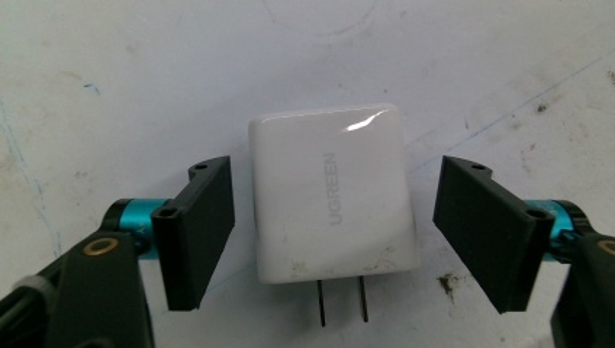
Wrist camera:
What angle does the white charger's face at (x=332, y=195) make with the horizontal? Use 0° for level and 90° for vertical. 2 degrees.
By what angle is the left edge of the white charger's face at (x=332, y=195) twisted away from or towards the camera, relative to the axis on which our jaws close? Away from the camera by 1 degree.
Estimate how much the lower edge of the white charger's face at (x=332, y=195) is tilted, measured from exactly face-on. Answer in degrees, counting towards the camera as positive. 3
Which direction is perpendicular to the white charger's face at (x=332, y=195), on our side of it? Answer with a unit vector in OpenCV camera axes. (-0.01, -0.13, -0.99)
